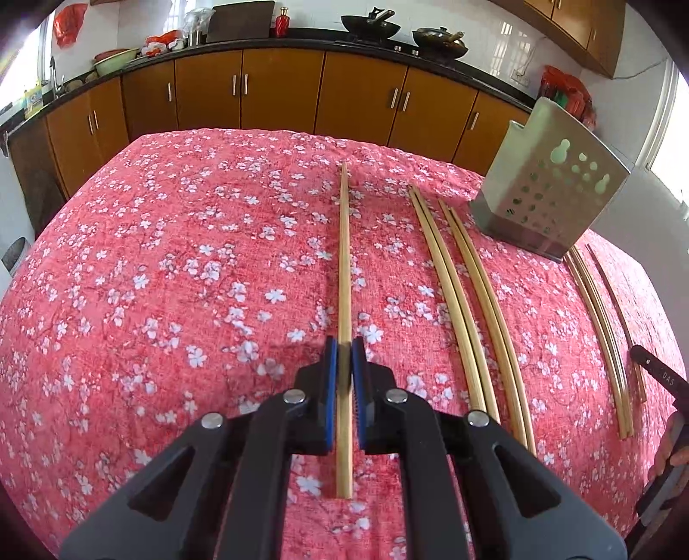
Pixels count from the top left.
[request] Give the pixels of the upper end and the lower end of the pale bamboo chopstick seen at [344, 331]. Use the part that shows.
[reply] [344, 162] and [344, 498]
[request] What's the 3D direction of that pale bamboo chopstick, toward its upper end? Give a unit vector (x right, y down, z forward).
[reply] (0.00, -0.78, 0.63)
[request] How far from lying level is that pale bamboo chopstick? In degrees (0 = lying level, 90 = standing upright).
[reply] 0 deg
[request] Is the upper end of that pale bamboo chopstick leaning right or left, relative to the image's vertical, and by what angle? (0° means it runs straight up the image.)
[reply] 0 deg
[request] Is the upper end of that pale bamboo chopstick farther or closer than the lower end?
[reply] Farther
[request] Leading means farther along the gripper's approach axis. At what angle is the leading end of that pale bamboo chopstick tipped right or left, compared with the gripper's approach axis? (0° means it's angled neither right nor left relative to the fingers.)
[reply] 0 deg
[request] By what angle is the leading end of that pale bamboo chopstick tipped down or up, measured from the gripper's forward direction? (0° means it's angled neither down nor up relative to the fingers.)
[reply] Up by 36 deg
